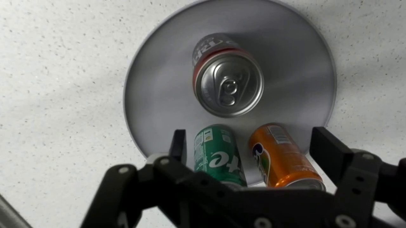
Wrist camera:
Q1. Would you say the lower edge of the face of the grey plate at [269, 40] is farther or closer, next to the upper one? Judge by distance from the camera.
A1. farther

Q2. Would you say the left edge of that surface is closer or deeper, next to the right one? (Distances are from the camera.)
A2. closer

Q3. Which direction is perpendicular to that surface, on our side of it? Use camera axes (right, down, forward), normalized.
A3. x=0.08, y=0.46, z=-0.88

